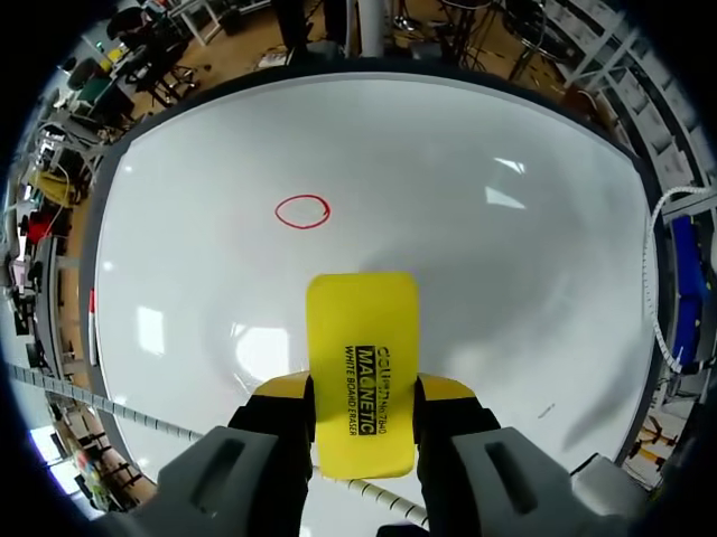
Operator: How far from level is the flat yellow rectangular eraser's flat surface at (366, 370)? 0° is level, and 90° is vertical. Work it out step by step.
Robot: Normal (right, down, forward): (-0.01, -0.17, -0.99)
Up: (-0.07, -0.10, -0.99)
Result: 5°
